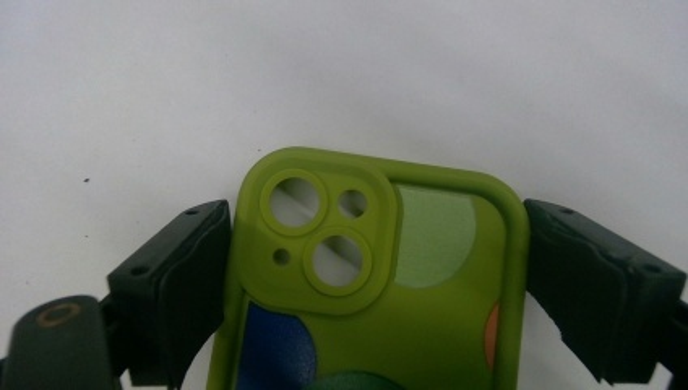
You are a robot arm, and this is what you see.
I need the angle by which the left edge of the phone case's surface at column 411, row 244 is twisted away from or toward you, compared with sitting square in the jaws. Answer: 0 degrees
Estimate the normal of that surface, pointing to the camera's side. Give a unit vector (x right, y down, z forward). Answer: [0.01, -0.11, -0.99]
